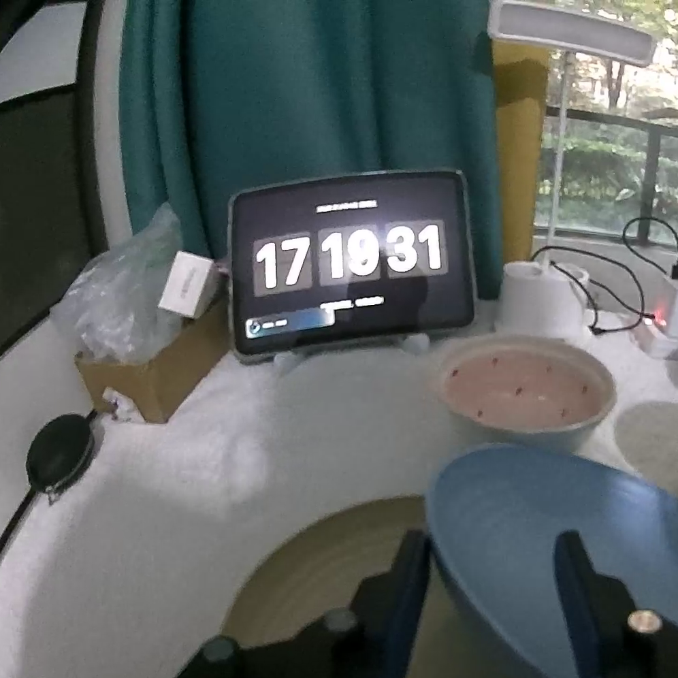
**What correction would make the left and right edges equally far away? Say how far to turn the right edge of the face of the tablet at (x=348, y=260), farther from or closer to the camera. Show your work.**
Normal (right, down, forward): [-0.06, -0.06, -1.00]
Result: Turn it 2 degrees farther from the camera.

